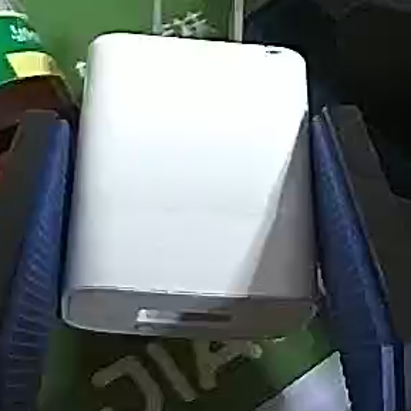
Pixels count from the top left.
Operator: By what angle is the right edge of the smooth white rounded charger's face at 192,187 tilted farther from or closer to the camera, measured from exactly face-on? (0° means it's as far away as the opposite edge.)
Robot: 9° farther from the camera.
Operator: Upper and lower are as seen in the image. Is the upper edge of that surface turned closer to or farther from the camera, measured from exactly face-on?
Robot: Farther from the camera.
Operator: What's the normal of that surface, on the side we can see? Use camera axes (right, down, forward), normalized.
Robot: (0.16, -0.37, -0.91)
